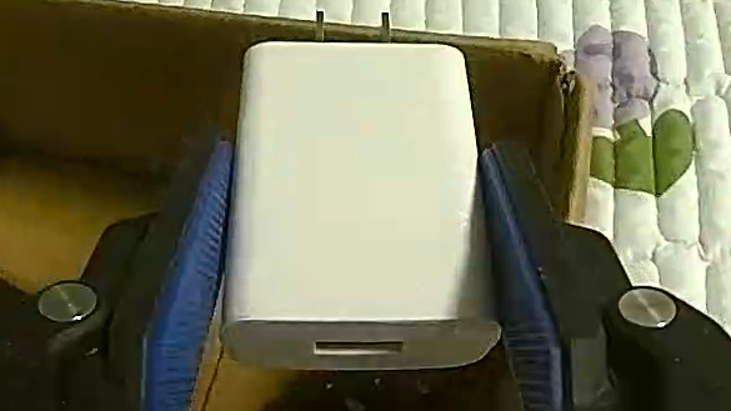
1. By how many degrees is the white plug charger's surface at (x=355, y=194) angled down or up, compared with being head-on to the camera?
25° up
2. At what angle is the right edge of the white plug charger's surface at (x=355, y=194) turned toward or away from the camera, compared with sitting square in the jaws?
1° away from the camera
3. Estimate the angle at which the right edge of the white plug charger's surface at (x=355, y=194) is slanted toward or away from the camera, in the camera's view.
2° away from the camera
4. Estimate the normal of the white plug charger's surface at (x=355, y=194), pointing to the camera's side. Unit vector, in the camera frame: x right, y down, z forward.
[0.04, -0.42, -0.91]
